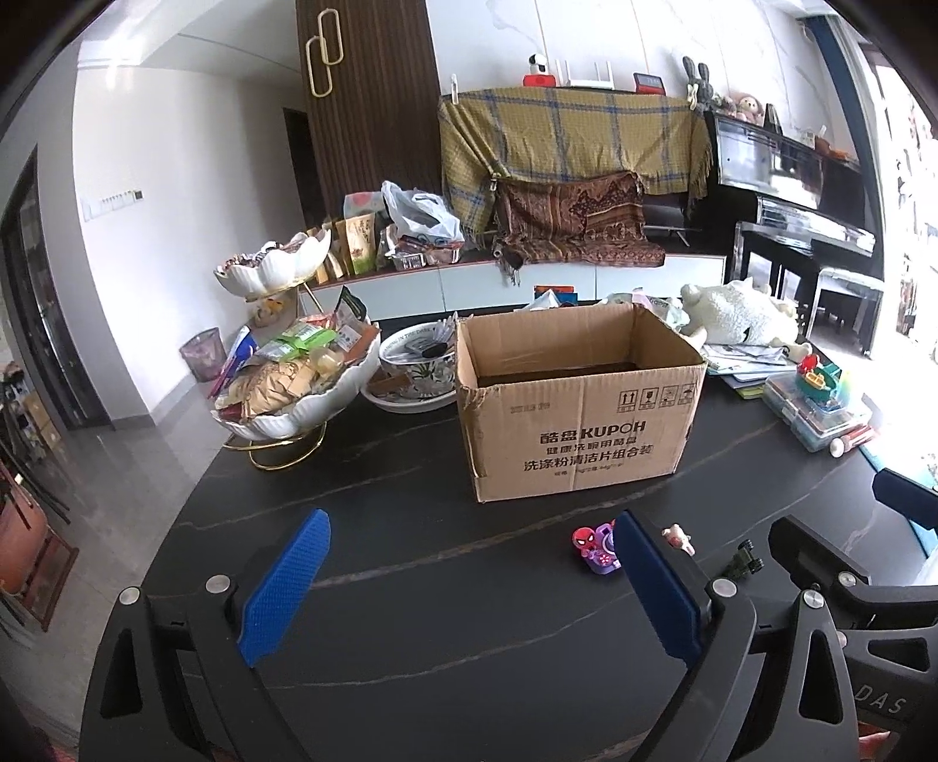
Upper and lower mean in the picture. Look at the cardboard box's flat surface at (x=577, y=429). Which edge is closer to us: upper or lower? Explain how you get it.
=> Normal (right, down, forward): (0.02, 0.56, -0.83)
Result: upper
